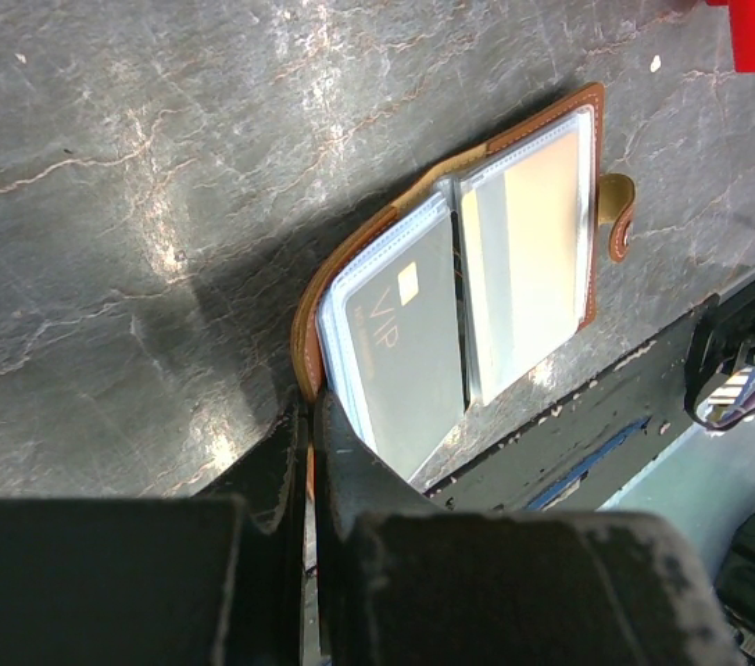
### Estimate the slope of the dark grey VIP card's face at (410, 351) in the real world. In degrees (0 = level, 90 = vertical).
10°

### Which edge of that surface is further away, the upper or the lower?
the lower edge

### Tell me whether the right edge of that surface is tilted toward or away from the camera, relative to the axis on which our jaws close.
away

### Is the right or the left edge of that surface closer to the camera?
the left edge

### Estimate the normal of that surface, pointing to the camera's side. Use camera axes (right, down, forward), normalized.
(0.77, 0.28, -0.58)

